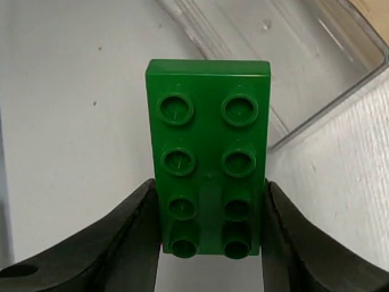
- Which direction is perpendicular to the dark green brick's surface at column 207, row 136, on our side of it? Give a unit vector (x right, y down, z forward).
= x=-0.11, y=0.51, z=-0.85
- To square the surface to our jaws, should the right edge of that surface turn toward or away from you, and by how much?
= Turn it away from me by 2 deg.
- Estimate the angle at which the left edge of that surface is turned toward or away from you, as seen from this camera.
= Away by 5 deg.
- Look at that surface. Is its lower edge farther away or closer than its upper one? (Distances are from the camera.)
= Farther away.
